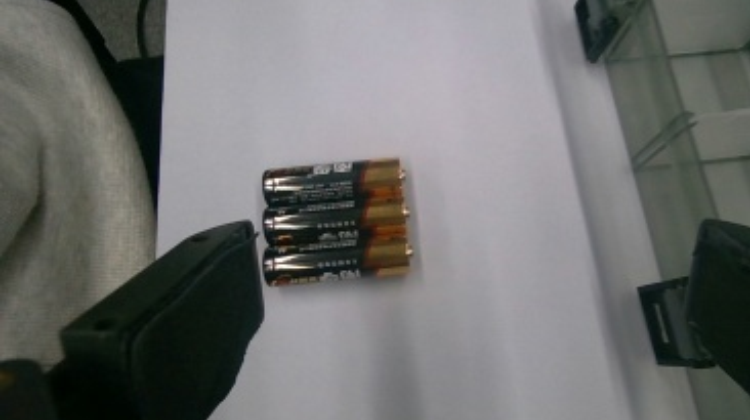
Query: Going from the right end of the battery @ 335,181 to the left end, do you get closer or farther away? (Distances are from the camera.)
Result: Farther away
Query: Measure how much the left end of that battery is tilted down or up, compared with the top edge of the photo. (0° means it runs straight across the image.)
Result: 7 deg down
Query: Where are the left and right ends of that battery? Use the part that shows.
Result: 263,189 and 404,172
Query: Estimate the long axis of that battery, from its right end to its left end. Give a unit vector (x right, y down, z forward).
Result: [-0.99, 0.12, 0.08]
